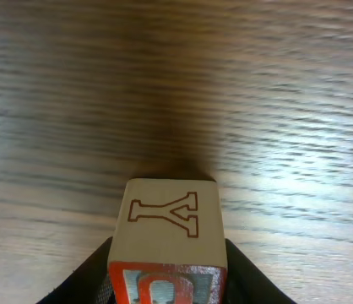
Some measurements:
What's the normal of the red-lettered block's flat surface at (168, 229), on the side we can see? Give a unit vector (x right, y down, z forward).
x=-0.01, y=-0.75, z=-0.66
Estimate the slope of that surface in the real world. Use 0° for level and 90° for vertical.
85°
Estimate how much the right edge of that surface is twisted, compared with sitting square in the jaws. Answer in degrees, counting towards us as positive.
2
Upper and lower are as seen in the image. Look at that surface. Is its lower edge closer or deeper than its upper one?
Closer
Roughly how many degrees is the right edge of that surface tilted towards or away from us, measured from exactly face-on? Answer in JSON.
{"direction": "towards", "degrees": 2}
